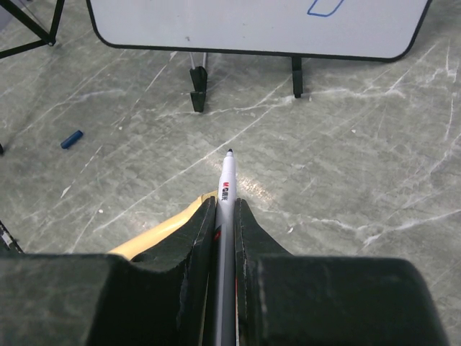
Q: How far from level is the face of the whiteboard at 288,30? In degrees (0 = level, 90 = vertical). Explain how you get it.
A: Normal (right, down, forward): x=-0.06, y=0.70, z=-0.72
Up: x=-0.29, y=-0.31, z=-0.91
Result: 63°
